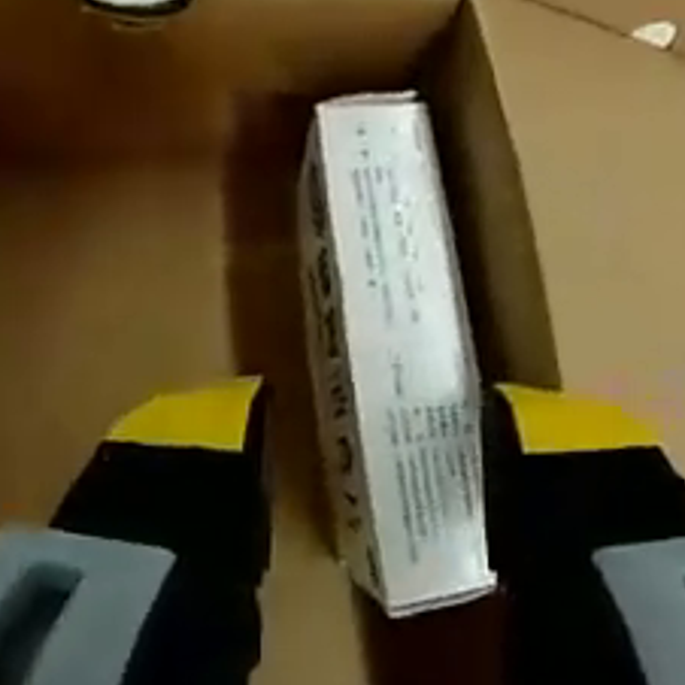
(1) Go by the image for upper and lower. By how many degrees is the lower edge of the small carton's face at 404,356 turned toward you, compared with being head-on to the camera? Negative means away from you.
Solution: 6
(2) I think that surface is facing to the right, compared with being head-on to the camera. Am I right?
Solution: Yep
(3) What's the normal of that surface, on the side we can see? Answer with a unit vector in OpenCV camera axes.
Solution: [0.14, -0.13, -0.98]
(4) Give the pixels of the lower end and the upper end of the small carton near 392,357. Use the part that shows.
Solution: 416,614 and 366,95
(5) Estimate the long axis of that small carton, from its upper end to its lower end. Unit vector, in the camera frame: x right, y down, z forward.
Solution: [0.08, 0.99, -0.08]
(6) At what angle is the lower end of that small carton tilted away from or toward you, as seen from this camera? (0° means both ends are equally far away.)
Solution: 3° toward me
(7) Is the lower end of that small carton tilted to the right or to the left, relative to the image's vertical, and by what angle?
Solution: 6° to the right
